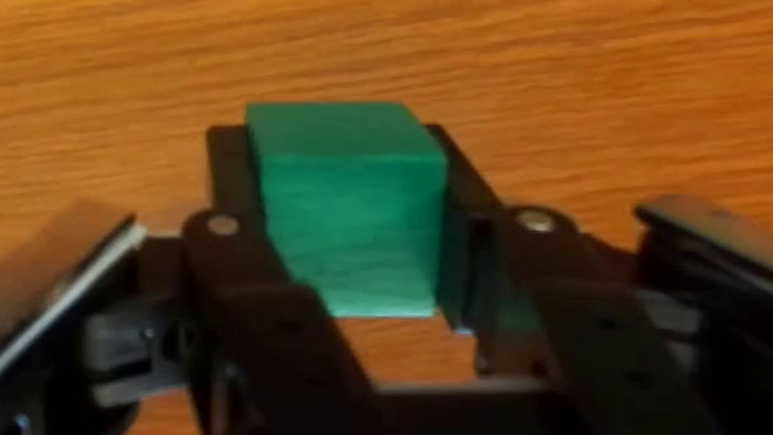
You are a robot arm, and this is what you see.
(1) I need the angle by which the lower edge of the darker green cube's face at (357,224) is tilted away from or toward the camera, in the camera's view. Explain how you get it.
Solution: Normal (right, down, forward): (0.18, 0.35, -0.92)
Result: 21° away
